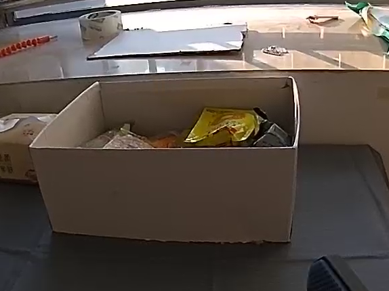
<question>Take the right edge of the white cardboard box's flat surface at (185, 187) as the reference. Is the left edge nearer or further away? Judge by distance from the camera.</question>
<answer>Further away</answer>
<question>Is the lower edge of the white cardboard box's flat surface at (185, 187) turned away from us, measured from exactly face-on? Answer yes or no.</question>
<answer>Yes</answer>
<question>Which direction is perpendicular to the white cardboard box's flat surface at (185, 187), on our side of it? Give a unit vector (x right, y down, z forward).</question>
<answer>[-0.09, 0.48, -0.87]</answer>
